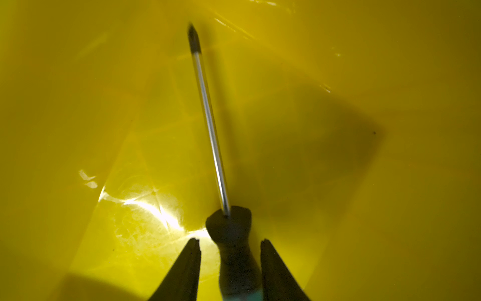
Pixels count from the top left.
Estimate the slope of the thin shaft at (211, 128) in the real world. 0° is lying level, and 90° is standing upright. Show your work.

Ends: lower (228, 217); upper (191, 25)
Axis, upper to lower (right, down, forward): x=0.18, y=0.97, z=0.16
Up: x=0.11, y=0.20, z=-0.97
Result: 3°

